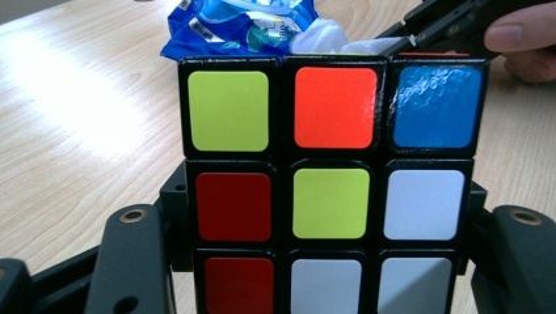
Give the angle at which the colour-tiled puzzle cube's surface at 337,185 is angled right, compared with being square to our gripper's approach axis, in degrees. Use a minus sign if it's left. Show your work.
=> Normal (right, down, forward): x=-0.05, y=0.18, z=-0.98
Fingers: x=0.00, y=-0.30, z=0.95
Result: -3
